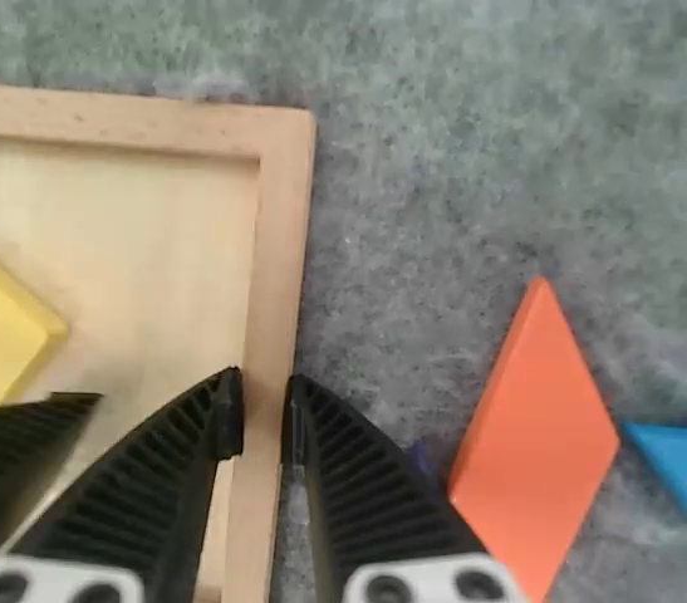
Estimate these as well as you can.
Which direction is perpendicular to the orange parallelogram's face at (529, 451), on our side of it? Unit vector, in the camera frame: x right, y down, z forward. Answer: [-0.07, 0.14, -0.99]
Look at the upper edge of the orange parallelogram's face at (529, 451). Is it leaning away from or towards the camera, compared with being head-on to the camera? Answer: towards the camera
